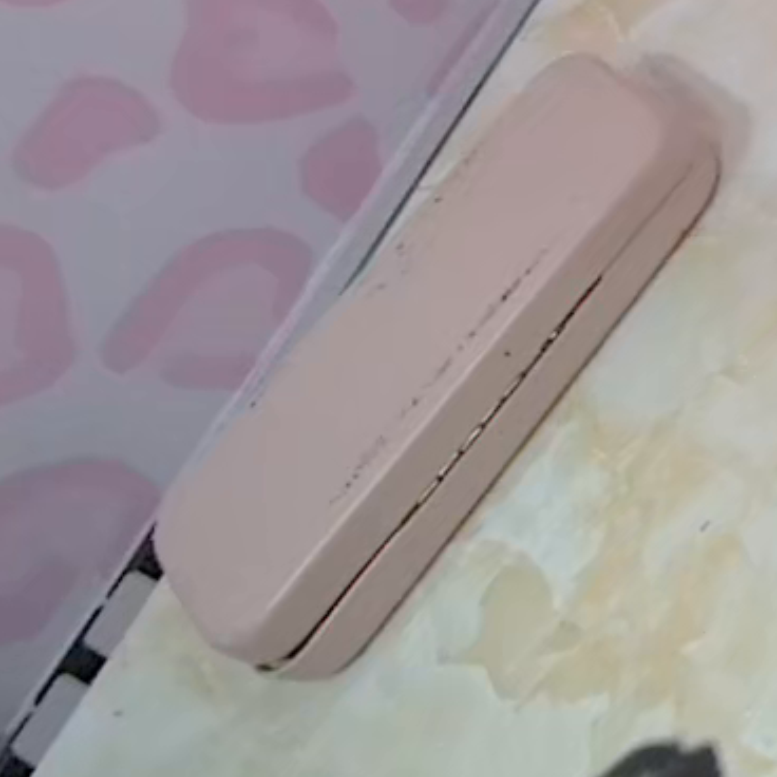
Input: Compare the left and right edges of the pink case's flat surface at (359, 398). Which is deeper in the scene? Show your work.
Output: Normal (right, down, forward): [-0.73, -0.36, -0.58]
Result: left
